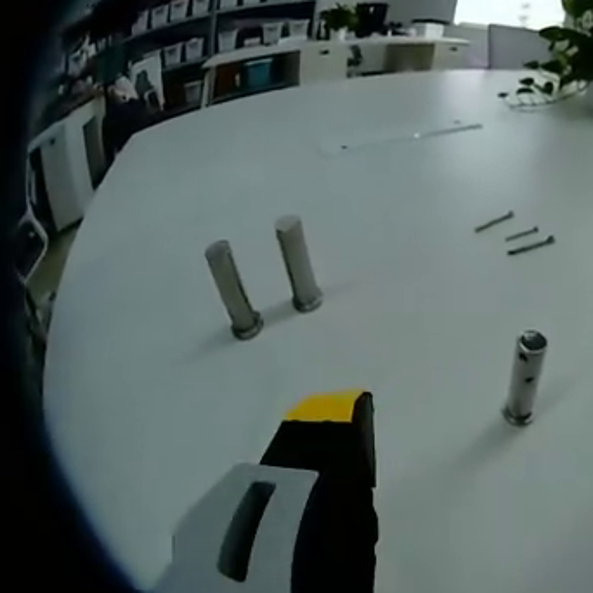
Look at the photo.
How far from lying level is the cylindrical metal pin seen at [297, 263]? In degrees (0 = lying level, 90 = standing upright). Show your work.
Ends: lower [312, 310]; upper [286, 216]
Axis, upper to lower (right, down, forward): x=0.27, y=0.74, z=0.62
Up: x=-0.25, y=-0.74, z=-0.63
Result: 89°
